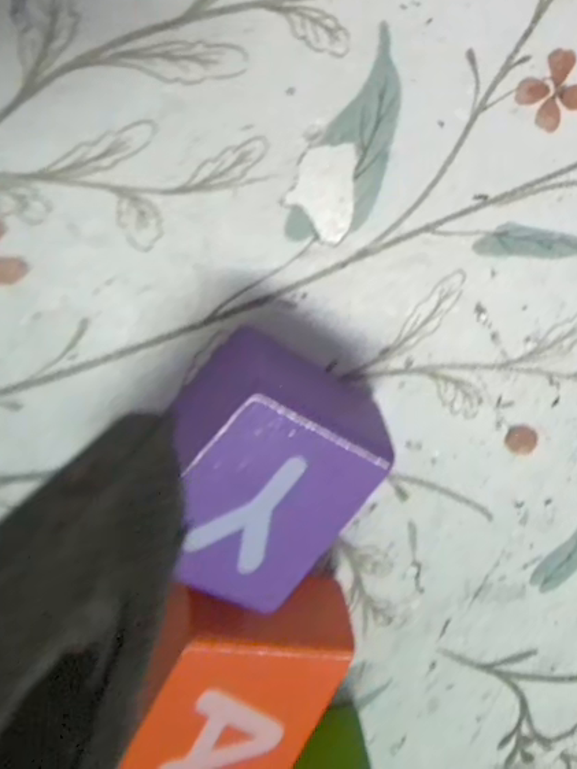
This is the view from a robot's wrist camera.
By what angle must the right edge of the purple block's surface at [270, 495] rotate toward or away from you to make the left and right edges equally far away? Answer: Turn it 12° toward me
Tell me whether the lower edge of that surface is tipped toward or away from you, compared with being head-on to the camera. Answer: Away
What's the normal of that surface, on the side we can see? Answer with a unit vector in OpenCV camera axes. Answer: [0.15, 0.63, -0.76]
